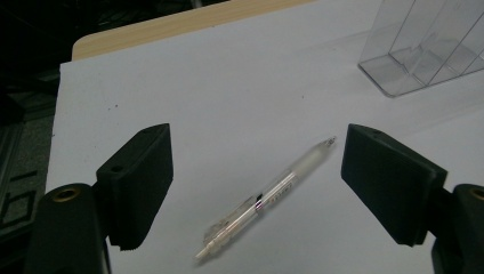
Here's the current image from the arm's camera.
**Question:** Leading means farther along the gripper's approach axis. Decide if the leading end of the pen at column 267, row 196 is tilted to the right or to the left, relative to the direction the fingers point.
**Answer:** To the right

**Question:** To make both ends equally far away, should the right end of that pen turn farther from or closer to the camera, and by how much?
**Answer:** Turn it closer to the camera by 20°

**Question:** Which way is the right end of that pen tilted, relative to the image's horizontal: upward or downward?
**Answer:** Upward

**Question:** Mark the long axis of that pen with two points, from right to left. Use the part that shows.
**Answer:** column 337, row 139 and column 193, row 255

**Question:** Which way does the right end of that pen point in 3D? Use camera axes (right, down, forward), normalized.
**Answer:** x=0.78, y=-0.52, z=0.35

